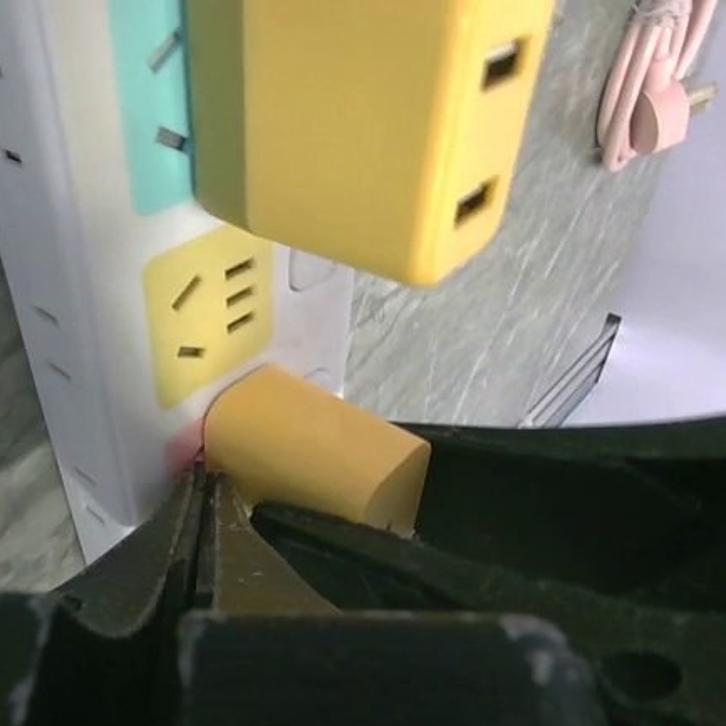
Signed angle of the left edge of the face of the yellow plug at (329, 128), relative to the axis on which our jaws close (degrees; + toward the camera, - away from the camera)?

-39

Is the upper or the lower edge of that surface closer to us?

upper

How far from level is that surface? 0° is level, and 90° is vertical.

85°

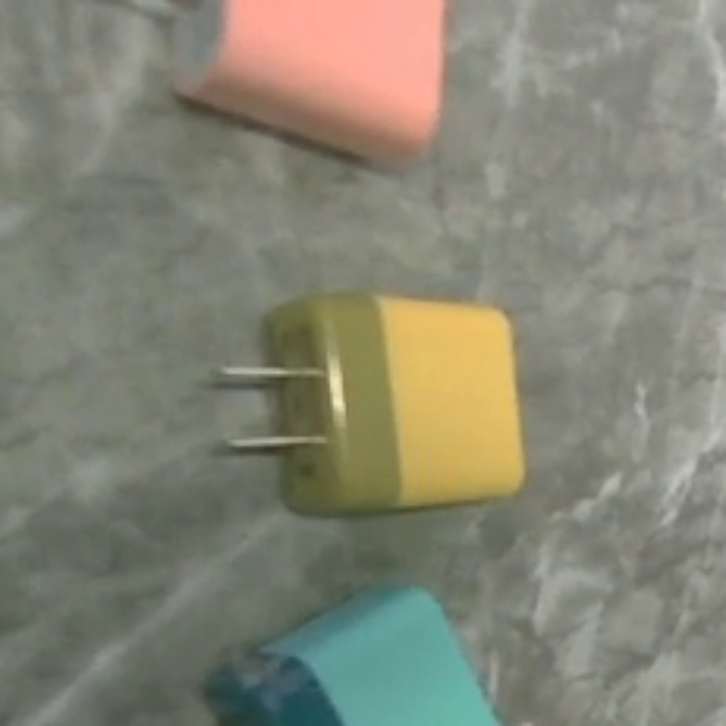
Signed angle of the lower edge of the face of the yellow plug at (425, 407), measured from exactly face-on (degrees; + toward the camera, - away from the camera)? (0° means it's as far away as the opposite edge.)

6

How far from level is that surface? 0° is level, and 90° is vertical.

2°

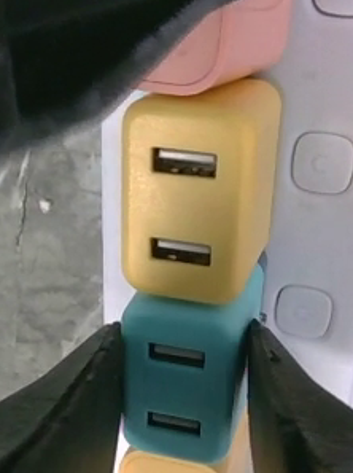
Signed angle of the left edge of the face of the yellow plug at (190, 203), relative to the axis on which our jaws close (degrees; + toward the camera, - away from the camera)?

-9

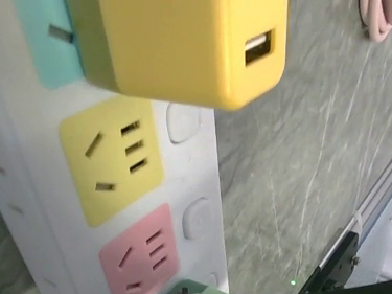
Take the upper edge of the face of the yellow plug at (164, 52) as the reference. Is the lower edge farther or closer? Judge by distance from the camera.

farther

